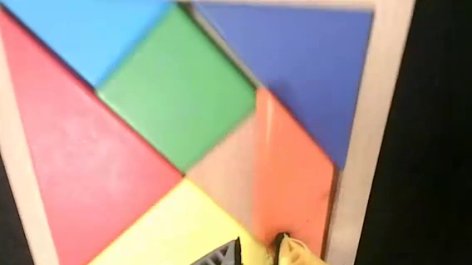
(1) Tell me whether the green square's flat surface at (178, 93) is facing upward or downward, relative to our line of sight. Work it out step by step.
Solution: Normal (right, down, forward): x=-0.09, y=0.29, z=-0.95
Result: down
